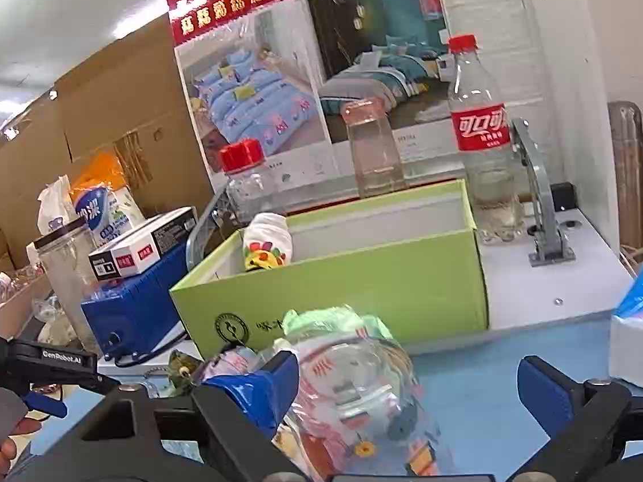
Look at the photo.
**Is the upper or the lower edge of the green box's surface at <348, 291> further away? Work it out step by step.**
Normal (right, down, forward): [-0.27, 0.37, -0.89]
Result: Lower.

